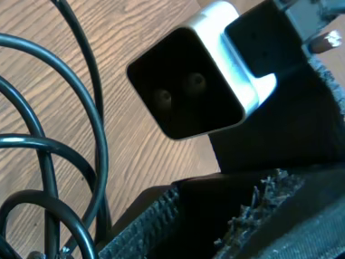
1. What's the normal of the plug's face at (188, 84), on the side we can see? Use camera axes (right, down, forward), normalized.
[-0.55, 0.48, -0.69]
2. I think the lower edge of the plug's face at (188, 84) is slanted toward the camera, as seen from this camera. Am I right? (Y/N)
N
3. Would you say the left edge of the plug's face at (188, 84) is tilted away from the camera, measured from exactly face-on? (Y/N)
Y
